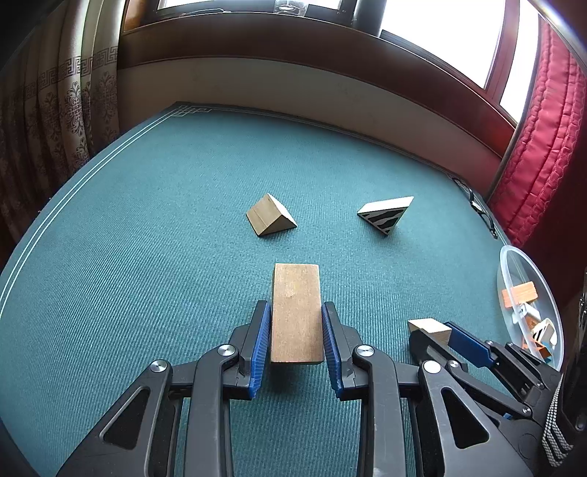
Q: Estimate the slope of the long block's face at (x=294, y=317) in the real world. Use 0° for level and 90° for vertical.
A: 8°.
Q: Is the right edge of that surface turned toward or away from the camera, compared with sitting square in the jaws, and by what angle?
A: Away from the camera by 4°.
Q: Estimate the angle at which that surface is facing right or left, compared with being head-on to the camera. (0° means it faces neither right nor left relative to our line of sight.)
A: Right by 6°.
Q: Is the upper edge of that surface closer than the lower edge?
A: Nope.
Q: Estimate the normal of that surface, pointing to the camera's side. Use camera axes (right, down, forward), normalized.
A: x=0.09, y=-0.63, z=-0.77
